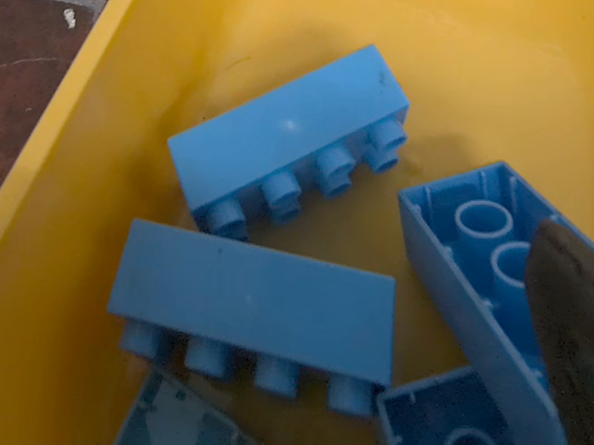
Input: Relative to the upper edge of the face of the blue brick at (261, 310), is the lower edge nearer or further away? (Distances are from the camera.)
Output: nearer
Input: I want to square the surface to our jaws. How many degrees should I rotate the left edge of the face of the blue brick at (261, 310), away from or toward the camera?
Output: turn it 4 deg toward the camera
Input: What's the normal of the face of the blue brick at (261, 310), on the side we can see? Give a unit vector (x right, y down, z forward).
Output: (0.01, -0.28, -0.96)
